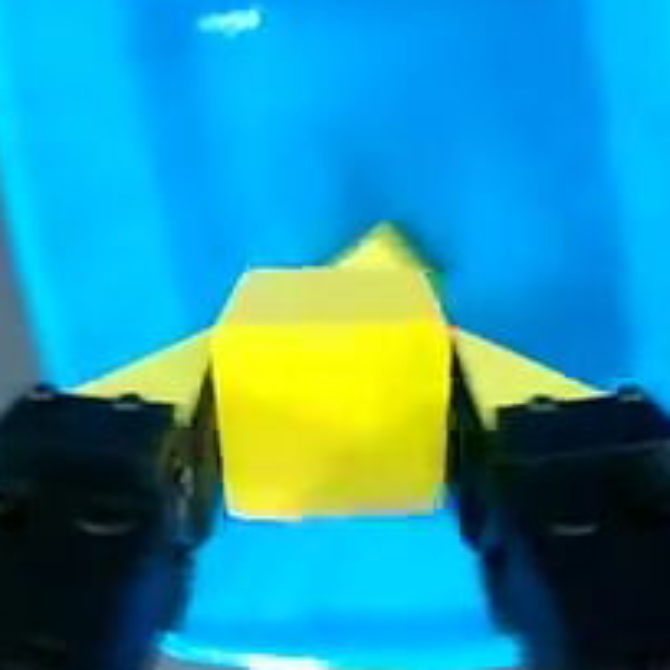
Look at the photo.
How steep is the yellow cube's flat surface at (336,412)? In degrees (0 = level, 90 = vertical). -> 10 degrees
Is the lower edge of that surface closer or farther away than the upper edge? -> farther away
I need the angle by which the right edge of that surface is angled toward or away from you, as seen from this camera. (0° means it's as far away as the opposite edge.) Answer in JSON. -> {"direction": "toward", "degrees": 2}
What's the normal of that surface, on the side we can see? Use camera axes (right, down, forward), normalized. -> [-0.03, 0.30, -0.95]
